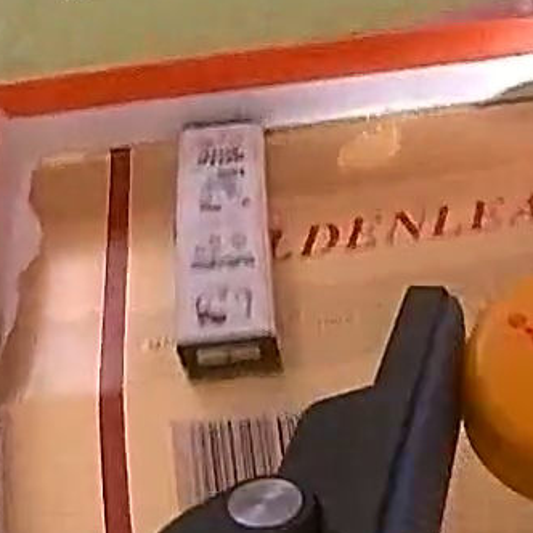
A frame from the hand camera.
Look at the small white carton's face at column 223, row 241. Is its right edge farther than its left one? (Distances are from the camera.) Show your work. Normal (right, down, forward): x=-0.13, y=-0.64, z=-0.76
Result: Nope
